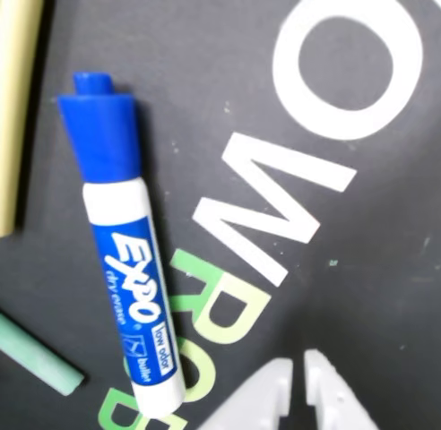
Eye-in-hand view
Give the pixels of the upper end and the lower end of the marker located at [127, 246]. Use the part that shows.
[89, 72] and [165, 415]
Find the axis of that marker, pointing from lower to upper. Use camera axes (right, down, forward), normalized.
x=-0.09, y=-0.94, z=-0.34
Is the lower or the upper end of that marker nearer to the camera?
The upper end
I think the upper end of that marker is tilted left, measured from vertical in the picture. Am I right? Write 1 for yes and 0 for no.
1
